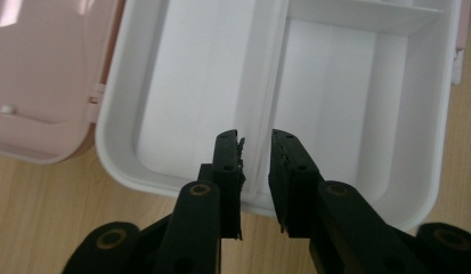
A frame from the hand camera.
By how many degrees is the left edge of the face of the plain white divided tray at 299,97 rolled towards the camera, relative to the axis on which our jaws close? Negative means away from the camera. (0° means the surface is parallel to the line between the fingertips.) -2
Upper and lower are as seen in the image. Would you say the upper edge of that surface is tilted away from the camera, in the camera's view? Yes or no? yes
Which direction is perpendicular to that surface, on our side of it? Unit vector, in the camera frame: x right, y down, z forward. (-0.01, -0.07, -1.00)
